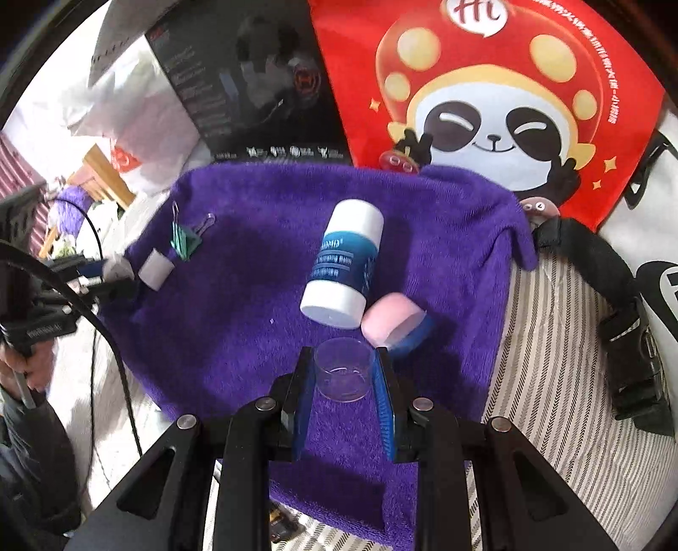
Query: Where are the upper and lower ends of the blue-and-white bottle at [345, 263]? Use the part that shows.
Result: [364, 201] and [326, 325]
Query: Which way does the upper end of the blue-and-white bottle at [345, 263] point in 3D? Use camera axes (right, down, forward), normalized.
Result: x=0.27, y=-0.87, z=0.41
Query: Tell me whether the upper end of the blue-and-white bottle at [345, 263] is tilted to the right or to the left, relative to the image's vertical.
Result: Right.
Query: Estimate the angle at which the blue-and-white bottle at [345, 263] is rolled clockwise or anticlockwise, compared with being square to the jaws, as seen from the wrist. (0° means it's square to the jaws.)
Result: 19° clockwise.
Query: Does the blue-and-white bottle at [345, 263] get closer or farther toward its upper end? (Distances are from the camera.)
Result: Farther.
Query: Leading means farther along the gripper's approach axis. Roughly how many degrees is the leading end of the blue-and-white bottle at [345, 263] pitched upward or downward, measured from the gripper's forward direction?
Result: 52° up.
